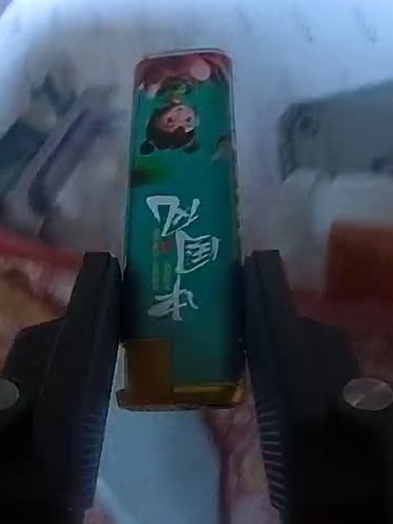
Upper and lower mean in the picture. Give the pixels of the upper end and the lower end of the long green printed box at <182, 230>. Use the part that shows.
<181, 49> and <184, 409>
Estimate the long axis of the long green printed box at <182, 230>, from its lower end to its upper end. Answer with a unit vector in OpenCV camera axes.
x=-0.02, y=-0.92, z=0.38
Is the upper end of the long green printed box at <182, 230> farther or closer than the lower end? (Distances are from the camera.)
farther
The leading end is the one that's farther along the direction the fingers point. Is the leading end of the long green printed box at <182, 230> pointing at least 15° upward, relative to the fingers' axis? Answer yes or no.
yes
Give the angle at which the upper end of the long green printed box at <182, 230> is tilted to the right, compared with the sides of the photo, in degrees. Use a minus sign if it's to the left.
0
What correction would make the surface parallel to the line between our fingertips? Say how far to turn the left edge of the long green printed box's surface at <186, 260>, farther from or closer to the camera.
turn it closer to the camera by 5°
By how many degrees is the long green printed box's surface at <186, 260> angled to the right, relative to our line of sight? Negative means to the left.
-5
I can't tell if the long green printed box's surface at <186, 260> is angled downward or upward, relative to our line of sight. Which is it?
up
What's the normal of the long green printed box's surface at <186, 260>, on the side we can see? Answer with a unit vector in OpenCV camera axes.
x=-0.06, y=-0.37, z=-0.93
